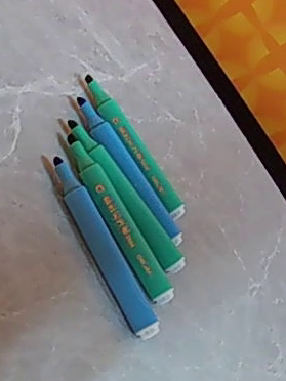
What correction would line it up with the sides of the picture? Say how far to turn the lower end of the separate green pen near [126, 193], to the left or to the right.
turn it left by 35°
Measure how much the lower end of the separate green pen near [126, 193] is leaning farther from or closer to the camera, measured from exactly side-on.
closer by 2°
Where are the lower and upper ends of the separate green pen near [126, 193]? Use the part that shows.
[179, 269] and [74, 118]
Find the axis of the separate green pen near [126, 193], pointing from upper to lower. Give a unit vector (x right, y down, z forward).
[0.57, 0.82, -0.02]
